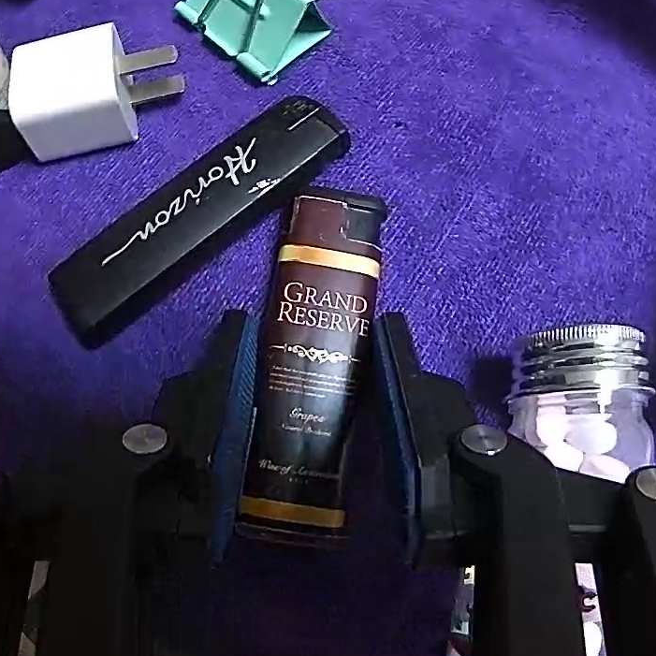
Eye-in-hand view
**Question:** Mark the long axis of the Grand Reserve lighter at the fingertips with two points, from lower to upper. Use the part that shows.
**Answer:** (283, 543) and (336, 190)

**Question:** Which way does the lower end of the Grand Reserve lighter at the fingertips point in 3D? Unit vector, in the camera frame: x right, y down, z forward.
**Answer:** (-0.13, 0.95, -0.27)

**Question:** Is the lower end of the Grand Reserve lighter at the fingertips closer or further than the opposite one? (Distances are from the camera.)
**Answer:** Closer

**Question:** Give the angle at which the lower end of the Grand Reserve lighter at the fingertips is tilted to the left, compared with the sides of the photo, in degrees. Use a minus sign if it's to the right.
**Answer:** 8

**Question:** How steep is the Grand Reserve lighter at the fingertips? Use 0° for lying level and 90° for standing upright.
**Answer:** 0 degrees

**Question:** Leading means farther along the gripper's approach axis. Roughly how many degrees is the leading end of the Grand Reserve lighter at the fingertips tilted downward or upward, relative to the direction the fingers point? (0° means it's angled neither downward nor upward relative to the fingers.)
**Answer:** Upward by 46 degrees

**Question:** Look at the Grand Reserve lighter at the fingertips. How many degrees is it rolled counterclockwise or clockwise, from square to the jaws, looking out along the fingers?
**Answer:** Clockwise by 11 degrees

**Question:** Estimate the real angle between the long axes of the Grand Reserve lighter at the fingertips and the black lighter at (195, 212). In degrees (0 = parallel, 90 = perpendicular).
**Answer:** 40 degrees

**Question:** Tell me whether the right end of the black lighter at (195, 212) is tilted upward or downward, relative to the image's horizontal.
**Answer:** Upward

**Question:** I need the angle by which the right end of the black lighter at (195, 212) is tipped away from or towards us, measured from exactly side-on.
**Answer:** Away from us by 7 degrees

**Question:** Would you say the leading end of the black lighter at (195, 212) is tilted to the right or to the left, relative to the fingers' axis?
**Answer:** To the right

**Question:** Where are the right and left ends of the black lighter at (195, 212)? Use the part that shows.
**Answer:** (332, 108) and (61, 317)

